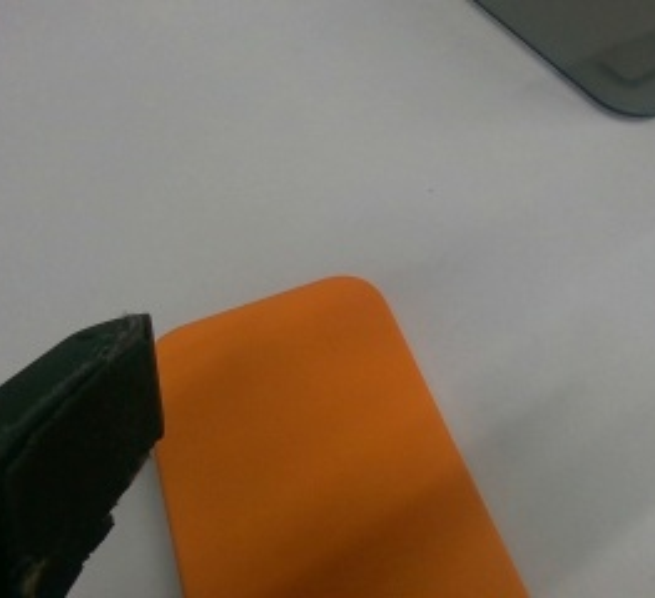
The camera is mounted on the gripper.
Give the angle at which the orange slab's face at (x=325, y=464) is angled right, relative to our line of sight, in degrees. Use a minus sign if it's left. -4
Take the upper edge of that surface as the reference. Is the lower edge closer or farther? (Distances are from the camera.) closer
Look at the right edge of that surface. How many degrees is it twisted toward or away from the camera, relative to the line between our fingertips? away by 1°
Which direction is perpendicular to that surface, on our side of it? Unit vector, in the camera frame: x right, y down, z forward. x=-0.06, y=-0.49, z=-0.87
